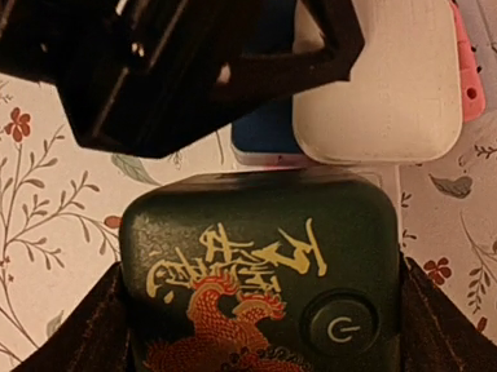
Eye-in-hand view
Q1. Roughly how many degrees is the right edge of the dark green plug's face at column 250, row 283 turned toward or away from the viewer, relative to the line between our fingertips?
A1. Toward by 3 degrees

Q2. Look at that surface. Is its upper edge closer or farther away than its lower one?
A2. Closer

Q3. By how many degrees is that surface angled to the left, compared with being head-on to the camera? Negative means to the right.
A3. 5

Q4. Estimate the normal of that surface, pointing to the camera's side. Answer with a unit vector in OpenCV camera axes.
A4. x=-0.09, y=0.08, z=-0.99

